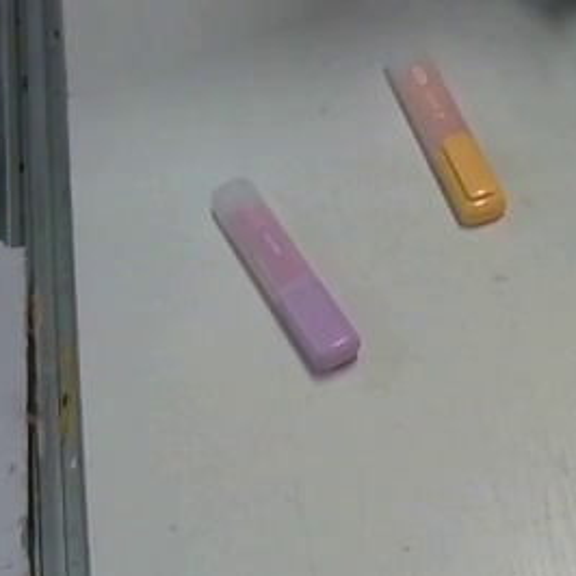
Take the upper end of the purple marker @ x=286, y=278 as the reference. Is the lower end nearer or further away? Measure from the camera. nearer
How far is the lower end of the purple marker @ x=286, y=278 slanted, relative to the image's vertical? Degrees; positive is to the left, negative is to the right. -34
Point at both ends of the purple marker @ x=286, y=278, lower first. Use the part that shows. x=345, y=364 and x=222, y=185
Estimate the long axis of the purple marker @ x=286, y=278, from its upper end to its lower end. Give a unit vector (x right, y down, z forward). (0.43, 0.64, -0.64)
